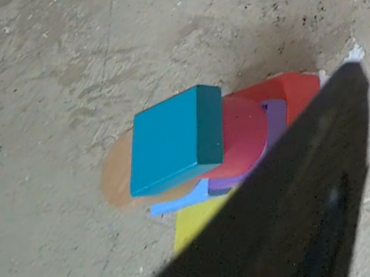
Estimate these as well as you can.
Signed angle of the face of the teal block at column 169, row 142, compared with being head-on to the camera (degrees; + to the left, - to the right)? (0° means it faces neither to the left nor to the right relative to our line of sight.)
43
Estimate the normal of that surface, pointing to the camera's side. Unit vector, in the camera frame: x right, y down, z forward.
[-0.67, -0.06, -0.74]
